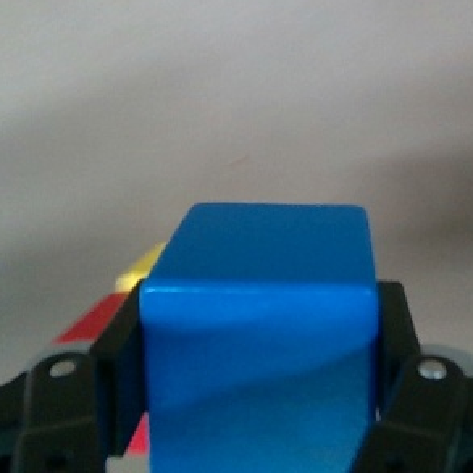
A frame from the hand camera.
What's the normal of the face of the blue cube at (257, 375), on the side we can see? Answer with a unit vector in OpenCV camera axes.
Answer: x=-0.12, y=0.38, z=-0.92
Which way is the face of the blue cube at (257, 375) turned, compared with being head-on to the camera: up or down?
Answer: down
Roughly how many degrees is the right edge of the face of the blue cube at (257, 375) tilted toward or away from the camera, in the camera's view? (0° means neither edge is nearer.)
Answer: 6 degrees toward the camera
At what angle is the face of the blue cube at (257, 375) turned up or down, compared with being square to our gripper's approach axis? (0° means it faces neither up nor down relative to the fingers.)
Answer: 2 degrees down
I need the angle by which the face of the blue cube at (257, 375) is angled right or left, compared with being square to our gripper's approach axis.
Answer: 1 degree left
